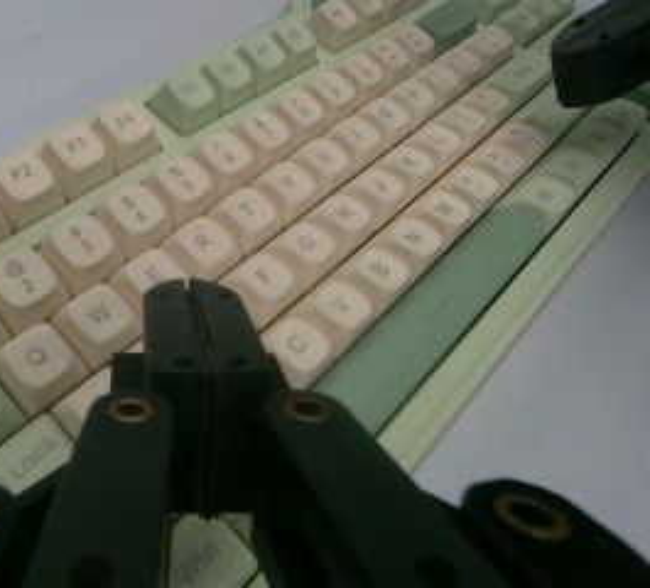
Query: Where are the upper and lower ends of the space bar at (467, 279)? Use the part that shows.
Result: (631, 106) and (341, 413)
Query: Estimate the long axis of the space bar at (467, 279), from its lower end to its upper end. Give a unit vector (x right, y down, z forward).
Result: x=0.56, y=-0.52, z=0.64
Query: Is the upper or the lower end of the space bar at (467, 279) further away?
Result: The upper end
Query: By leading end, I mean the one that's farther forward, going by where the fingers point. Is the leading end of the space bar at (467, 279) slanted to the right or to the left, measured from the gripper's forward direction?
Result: To the right
